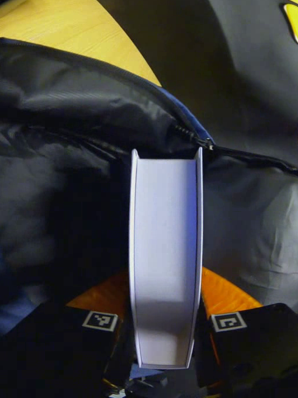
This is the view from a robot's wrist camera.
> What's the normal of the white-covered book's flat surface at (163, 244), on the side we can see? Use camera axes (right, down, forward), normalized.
(-0.08, -0.11, -0.99)
